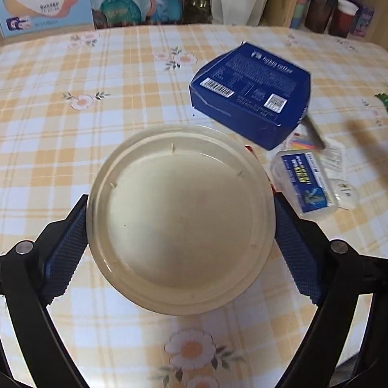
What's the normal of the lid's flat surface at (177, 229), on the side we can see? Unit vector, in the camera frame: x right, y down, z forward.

[0.08, -0.21, -0.97]

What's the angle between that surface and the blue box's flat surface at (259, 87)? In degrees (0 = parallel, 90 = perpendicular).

14°.

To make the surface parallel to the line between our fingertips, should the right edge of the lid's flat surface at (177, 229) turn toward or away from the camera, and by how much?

Turn it 1° toward the camera.

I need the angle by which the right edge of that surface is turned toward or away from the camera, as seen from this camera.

1° away from the camera.

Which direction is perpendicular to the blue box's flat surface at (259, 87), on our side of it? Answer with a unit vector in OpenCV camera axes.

[0.11, -0.43, -0.90]

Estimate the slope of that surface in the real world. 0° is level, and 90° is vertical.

2°.

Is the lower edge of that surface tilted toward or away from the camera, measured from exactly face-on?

Toward the camera.

